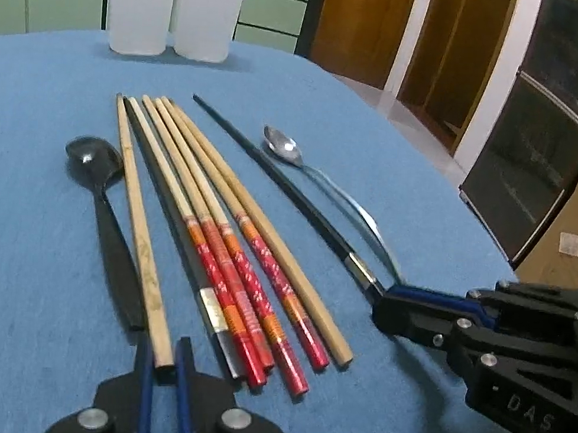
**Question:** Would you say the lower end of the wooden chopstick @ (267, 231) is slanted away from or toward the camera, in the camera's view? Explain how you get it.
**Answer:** Ends: lower (349, 364); upper (174, 105)
Axis, upper to lower (right, down, forward): (0.51, 0.67, -0.55)
Result: Toward.

